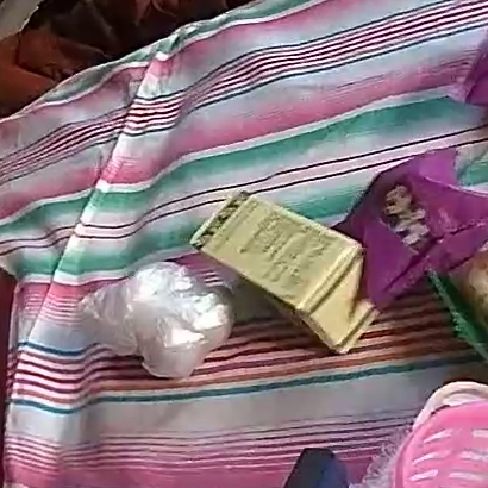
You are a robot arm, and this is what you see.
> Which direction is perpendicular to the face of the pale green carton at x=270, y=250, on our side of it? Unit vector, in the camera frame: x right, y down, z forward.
[-0.50, -0.61, -0.61]
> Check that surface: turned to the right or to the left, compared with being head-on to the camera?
Left.
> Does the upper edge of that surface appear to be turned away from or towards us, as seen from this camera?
Away.
